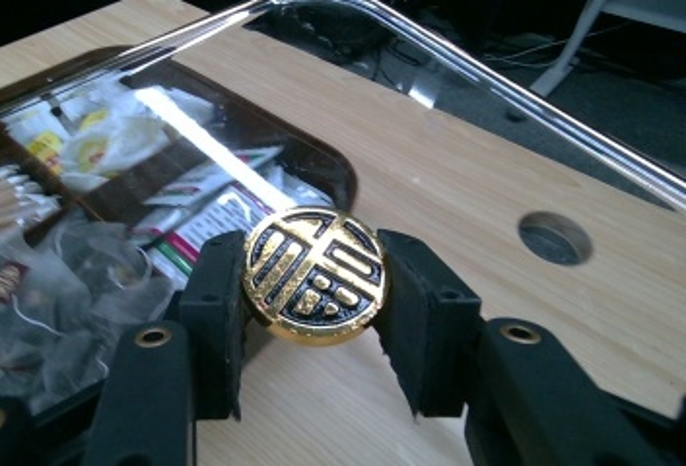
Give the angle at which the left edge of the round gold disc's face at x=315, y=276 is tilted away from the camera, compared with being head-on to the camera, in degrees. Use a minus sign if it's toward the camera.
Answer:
-1
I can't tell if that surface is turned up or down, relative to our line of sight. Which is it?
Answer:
up
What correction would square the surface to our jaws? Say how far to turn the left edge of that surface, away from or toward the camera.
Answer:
turn it toward the camera by 5 degrees
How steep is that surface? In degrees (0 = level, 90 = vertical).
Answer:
9 degrees
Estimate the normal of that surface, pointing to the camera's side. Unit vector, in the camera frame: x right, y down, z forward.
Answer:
(0.06, -0.52, -0.85)
